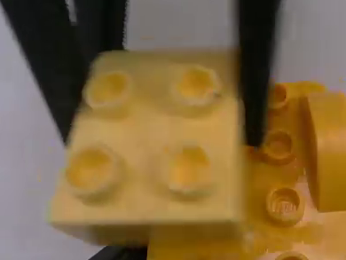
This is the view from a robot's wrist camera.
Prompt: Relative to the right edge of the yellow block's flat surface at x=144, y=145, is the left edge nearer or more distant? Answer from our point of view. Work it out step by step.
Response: Normal (right, down, forward): (-0.25, -0.42, -0.88)
Result: More distant.

